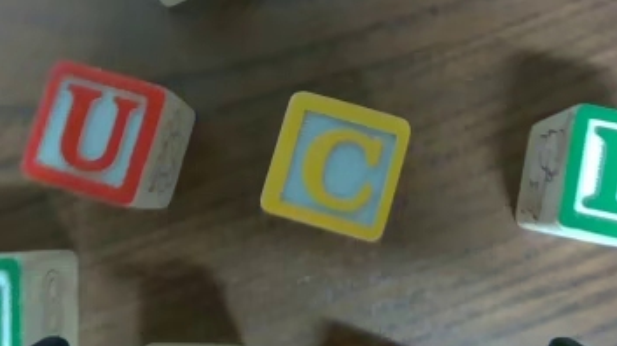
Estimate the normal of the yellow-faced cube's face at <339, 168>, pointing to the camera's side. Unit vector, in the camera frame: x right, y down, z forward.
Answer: [-0.03, -0.07, -1.00]
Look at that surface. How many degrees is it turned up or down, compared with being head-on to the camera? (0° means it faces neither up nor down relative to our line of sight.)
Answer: 4 deg up
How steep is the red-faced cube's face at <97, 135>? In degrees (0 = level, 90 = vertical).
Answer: 0 deg
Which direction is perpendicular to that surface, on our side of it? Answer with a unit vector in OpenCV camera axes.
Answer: [-0.04, -0.09, -1.00]
